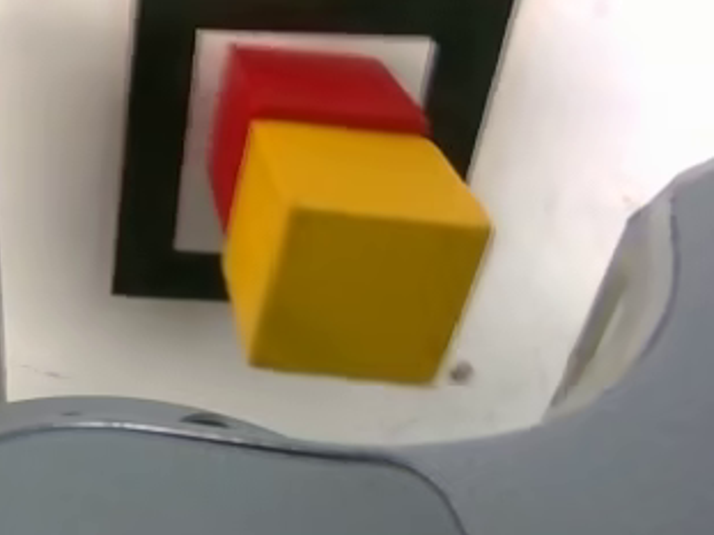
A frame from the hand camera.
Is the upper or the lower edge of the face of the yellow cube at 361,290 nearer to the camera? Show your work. Normal (right, down, forward): [0.21, 0.55, -0.81]
Result: the upper edge
